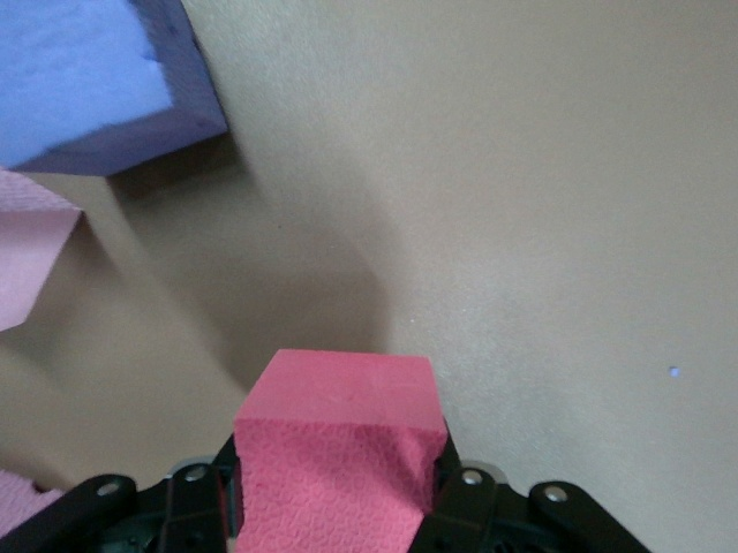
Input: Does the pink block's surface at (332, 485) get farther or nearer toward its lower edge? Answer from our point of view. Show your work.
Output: Normal (right, down, forward): (-0.01, 0.15, -0.99)
Result: Farther
